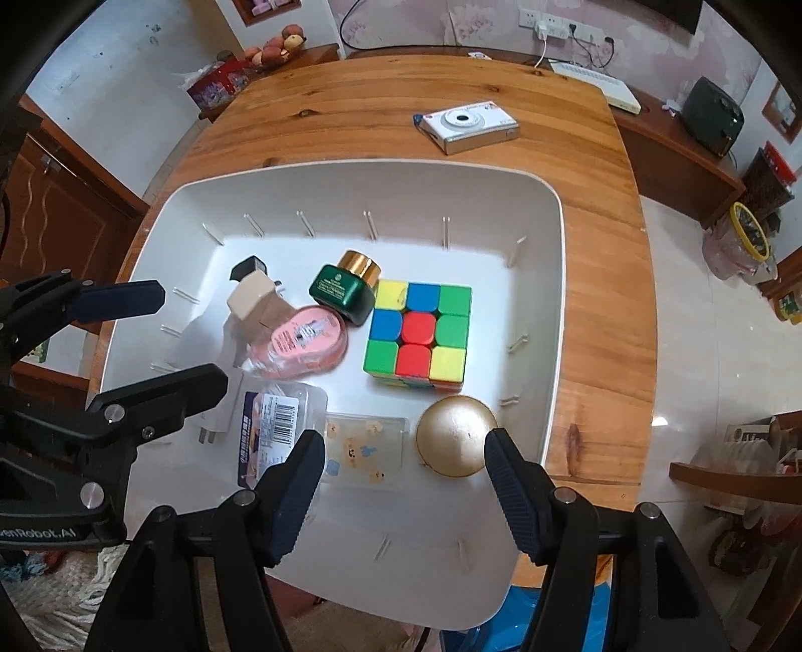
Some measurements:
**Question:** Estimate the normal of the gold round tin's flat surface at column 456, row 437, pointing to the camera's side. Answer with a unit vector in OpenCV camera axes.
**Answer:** x=-0.18, y=-0.32, z=-0.93

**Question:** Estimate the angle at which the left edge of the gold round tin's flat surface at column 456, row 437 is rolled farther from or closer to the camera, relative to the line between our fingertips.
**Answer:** Farther by 10 degrees

